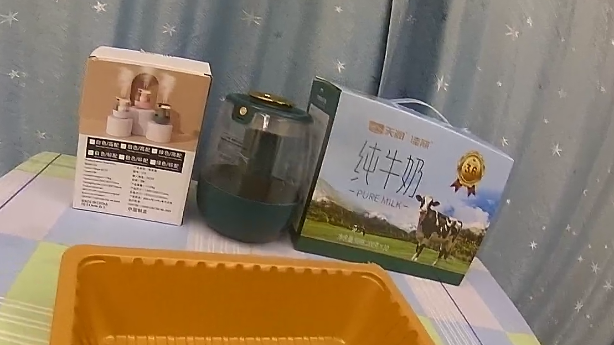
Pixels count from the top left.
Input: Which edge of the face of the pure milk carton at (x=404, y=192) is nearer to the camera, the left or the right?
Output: the left edge
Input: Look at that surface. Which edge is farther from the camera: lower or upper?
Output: the lower edge
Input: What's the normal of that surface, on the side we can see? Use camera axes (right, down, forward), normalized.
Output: [0.21, 0.30, -0.93]
